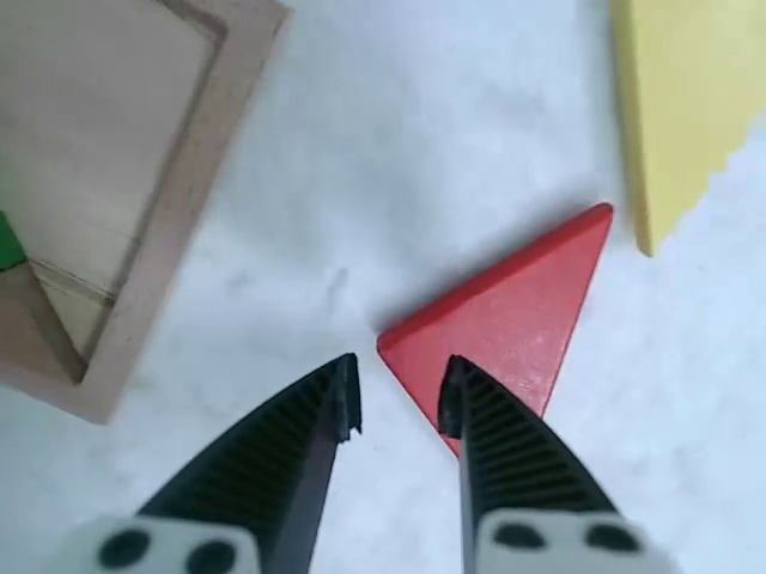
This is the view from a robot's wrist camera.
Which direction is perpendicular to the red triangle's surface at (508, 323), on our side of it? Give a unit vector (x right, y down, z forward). x=0.00, y=0.36, z=-0.93
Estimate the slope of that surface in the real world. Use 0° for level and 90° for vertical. 3 degrees.
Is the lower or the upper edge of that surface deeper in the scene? The lower edge.
